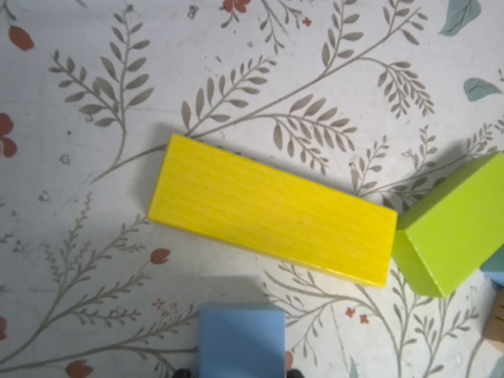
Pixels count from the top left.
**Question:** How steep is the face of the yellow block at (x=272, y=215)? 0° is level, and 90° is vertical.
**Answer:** 1°.

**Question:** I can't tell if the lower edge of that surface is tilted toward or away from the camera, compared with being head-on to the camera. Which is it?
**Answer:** Toward.

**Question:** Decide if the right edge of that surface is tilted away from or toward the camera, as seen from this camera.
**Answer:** Away.

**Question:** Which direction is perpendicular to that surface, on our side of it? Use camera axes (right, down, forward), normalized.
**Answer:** [0.23, -0.22, -0.95]

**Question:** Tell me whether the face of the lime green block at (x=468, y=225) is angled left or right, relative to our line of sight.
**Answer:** Right.

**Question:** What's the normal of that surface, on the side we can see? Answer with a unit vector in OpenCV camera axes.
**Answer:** [0.24, -0.23, -0.94]

